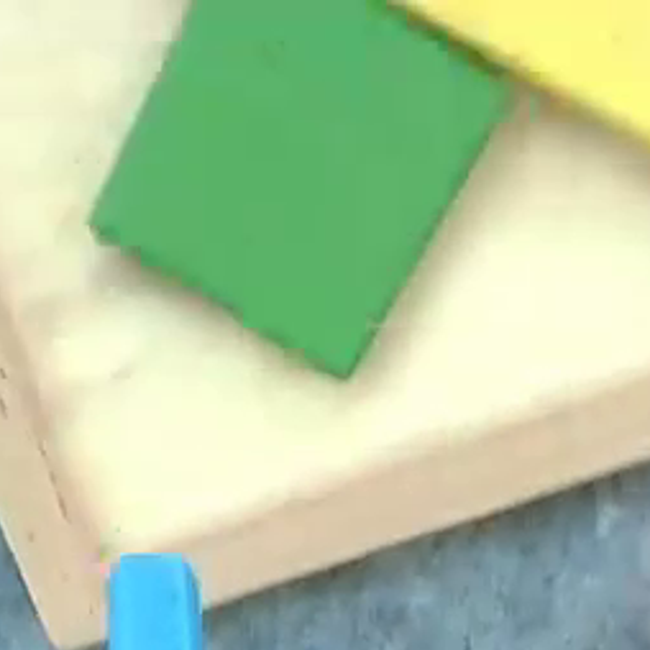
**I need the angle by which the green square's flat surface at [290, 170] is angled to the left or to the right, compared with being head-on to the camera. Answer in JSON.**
{"direction": "right", "degrees": 1}

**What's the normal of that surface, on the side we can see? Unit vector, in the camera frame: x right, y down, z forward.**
[0.04, 0.13, -0.99]

